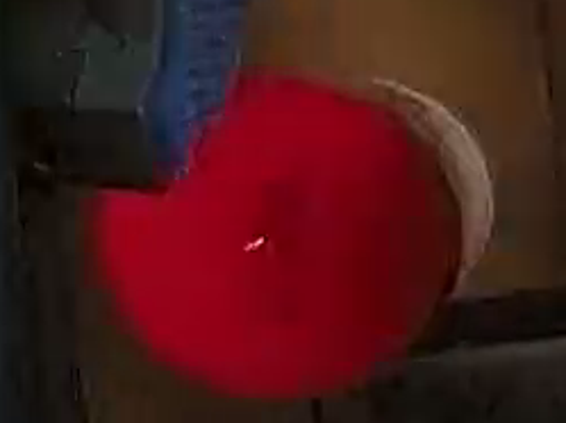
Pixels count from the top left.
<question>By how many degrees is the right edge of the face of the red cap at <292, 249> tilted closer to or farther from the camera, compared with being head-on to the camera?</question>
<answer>9° closer</answer>
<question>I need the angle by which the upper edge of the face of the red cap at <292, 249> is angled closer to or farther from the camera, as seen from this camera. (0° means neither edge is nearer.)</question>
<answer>8° closer</answer>
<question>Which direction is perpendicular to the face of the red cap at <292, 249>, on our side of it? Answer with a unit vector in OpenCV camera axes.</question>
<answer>x=-0.16, y=0.11, z=-0.98</answer>
